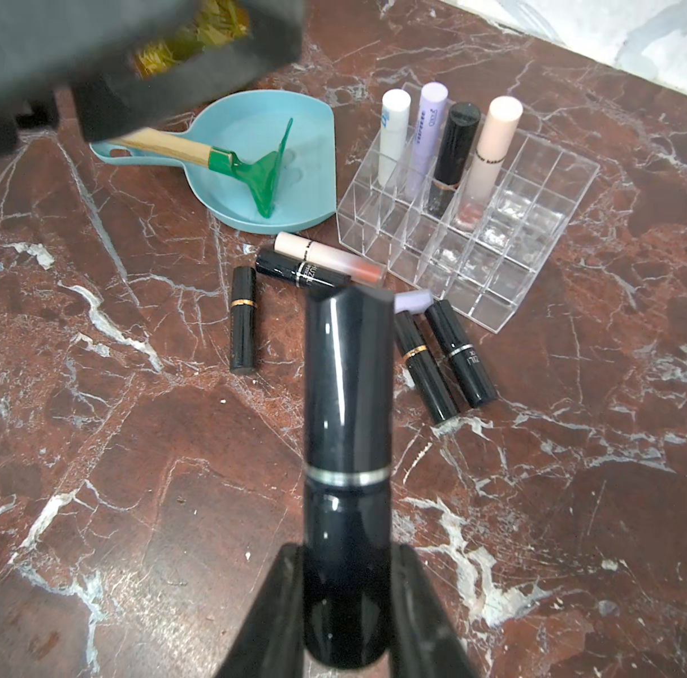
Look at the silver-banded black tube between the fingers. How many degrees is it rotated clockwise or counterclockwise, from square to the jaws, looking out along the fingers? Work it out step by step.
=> Ends: upper 346,286; lower 347,668
Axis, lower to upper (right, down, forward): x=0.00, y=-1.00, z=0.01
Fingers: x=0.01, y=-0.44, z=0.90
Result: CCW by 1 deg
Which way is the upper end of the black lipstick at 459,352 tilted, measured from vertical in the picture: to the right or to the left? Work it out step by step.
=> Ends: upper 434,302; lower 485,404
Result: left
